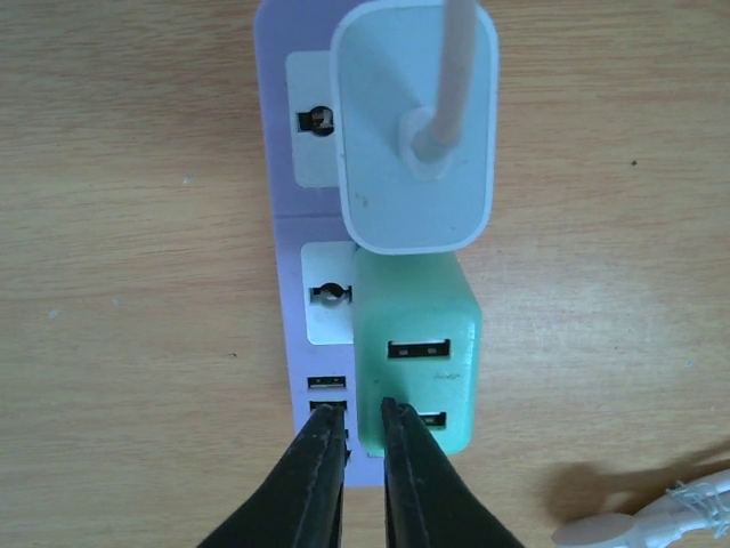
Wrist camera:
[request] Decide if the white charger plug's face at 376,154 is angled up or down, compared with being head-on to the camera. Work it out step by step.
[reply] Normal (right, down, forward): (-0.01, 0.42, -0.91)
Result: down
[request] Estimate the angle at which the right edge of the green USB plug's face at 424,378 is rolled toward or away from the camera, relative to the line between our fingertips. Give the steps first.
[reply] Normal (right, down, forward): (0.01, 0.35, -0.94)
Line between the fingertips: (1.00, 0.01, -0.01)
Result: away by 1°
